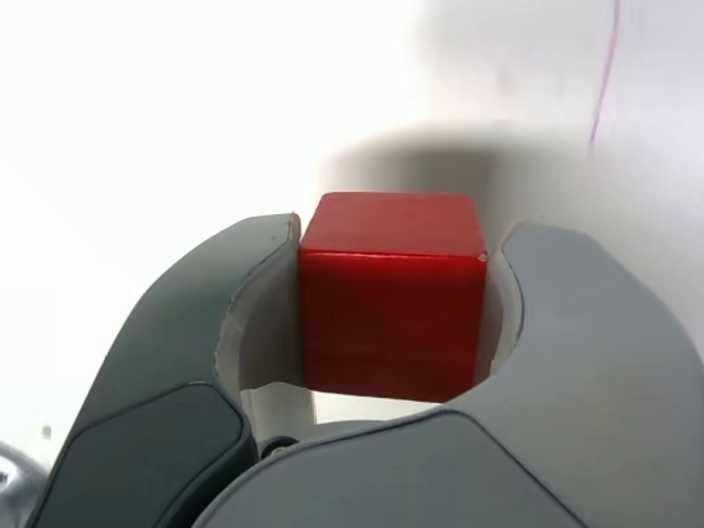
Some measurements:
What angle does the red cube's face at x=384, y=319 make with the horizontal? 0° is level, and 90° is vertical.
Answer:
3 degrees
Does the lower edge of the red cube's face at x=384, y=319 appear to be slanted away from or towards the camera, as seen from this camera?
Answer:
away from the camera
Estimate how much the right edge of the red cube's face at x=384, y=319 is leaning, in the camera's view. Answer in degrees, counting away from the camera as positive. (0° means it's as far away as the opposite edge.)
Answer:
-6
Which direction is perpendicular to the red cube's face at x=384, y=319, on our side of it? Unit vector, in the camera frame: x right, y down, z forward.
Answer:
(-0.13, 0.44, -0.89)
